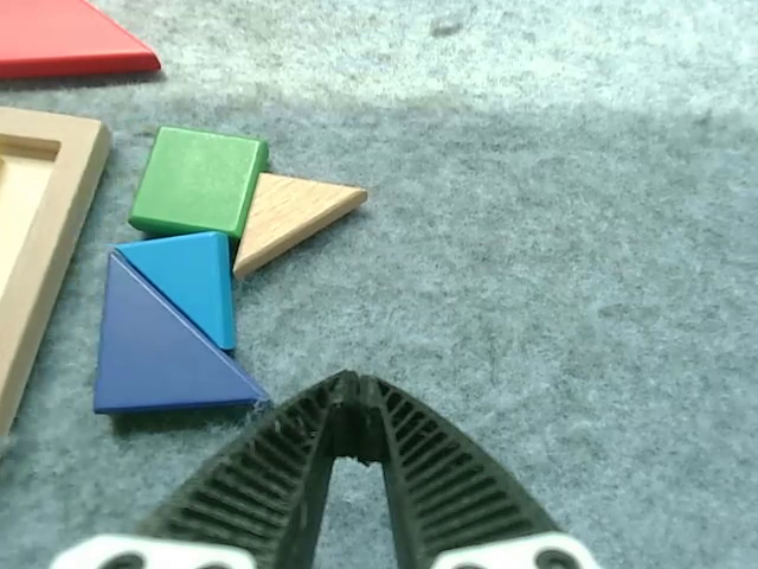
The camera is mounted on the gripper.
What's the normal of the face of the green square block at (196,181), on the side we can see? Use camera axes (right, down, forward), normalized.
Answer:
x=-0.04, y=-0.32, z=-0.95
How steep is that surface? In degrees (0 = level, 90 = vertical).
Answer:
4 deg
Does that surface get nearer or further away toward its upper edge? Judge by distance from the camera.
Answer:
further away
